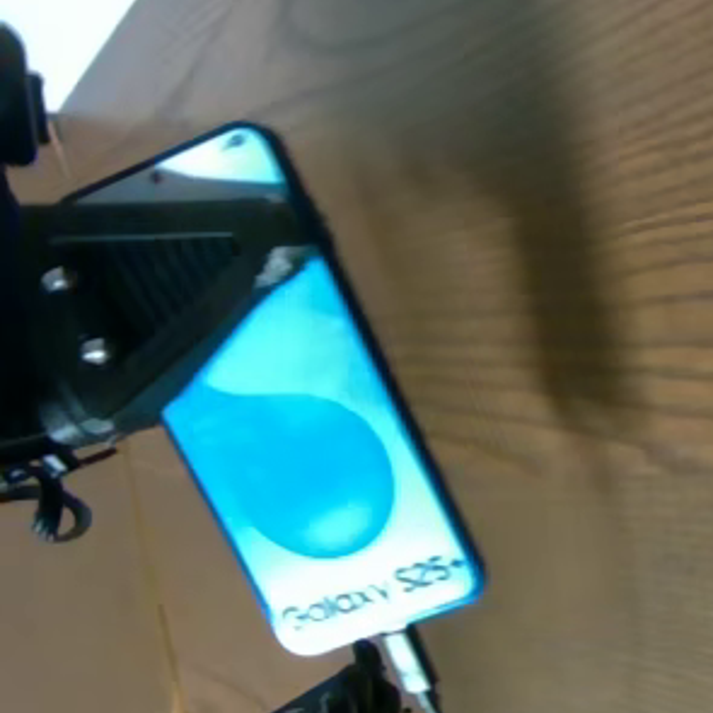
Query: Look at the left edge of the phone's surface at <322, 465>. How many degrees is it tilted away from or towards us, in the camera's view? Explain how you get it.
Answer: Normal (right, down, forward): [-0.50, 0.16, -0.85]
Result: 33° away
